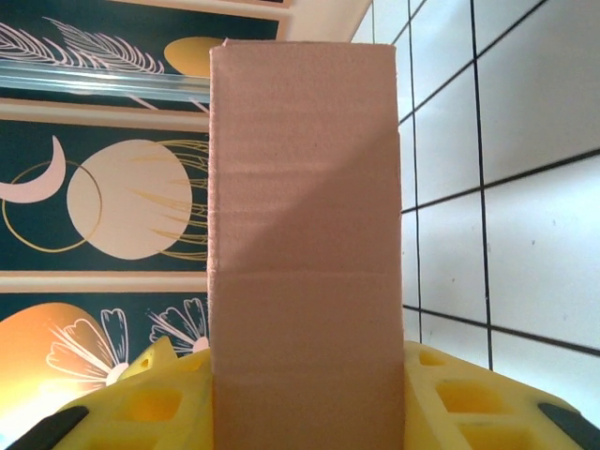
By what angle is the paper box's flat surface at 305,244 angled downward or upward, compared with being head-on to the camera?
0 degrees
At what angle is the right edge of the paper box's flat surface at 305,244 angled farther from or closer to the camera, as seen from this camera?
1 degree farther
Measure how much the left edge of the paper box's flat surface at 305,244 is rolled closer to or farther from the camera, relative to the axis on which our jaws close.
1 degree closer
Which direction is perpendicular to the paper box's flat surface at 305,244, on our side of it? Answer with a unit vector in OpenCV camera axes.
(0.00, -0.05, -1.00)
